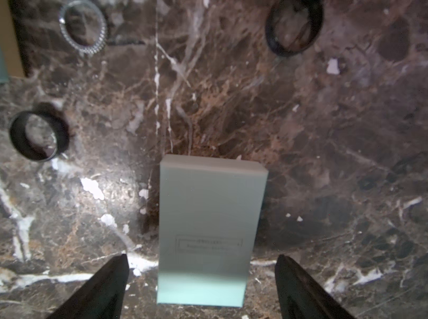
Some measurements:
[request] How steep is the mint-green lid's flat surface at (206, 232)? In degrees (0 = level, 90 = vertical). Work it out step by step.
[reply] Normal (right, down, forward): [0.10, 0.26, -0.96]
Up: [0.11, 0.27, -0.96]
Result: 1 degree
